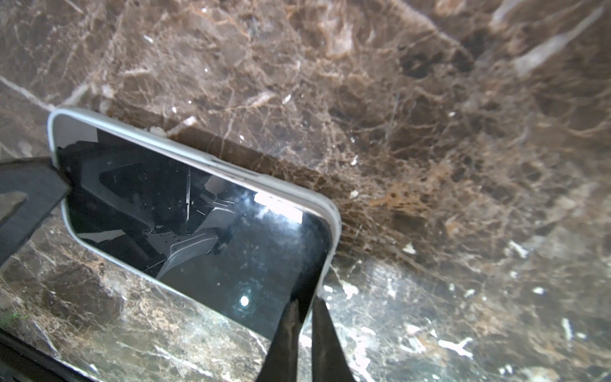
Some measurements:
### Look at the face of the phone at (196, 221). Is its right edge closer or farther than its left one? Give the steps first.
Normal (right, down, forward): x=-0.24, y=0.29, z=-0.93
Result: Closer.

